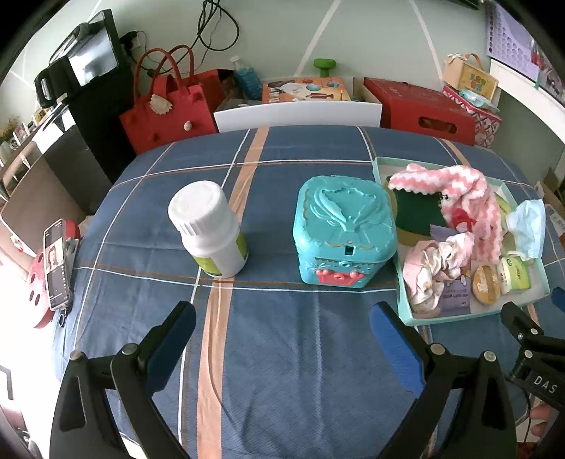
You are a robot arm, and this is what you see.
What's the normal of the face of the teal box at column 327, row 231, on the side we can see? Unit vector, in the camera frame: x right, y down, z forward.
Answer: x=-0.09, y=-0.50, z=-0.86
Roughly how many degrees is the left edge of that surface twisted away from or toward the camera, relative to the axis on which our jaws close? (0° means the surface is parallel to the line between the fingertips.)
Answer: Away by 6°
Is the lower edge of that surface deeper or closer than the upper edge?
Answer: Closer
